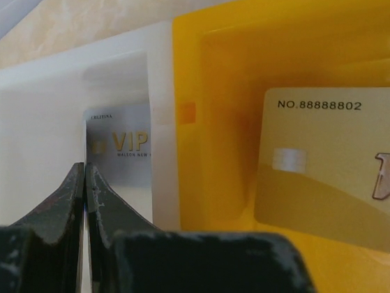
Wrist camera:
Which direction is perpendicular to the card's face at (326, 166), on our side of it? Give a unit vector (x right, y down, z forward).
x=-0.36, y=-0.02, z=-0.93
